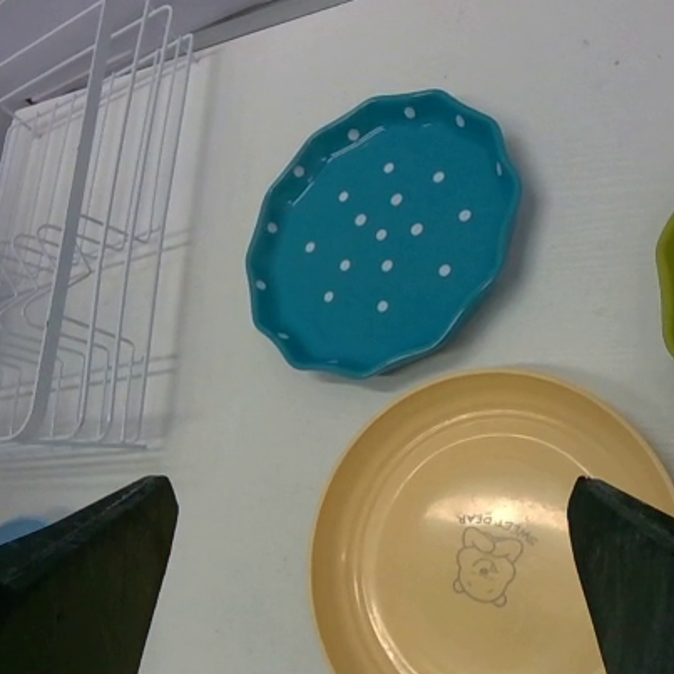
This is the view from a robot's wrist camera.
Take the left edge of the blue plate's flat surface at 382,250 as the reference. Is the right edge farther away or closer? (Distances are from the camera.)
closer
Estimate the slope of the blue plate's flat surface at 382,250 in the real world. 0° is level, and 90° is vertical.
0°
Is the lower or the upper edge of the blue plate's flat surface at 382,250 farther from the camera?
upper
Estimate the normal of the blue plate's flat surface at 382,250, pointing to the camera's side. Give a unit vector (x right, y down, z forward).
(-0.54, -0.32, -0.78)
